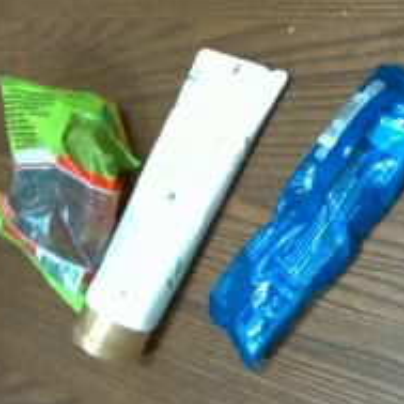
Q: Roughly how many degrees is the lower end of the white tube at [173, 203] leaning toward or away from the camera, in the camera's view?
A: 5° toward
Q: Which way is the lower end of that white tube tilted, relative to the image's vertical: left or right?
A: left
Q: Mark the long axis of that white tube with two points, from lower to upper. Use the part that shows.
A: [95, 356] and [250, 54]
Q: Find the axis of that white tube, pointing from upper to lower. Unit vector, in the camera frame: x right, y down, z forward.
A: [-0.45, 0.89, -0.10]
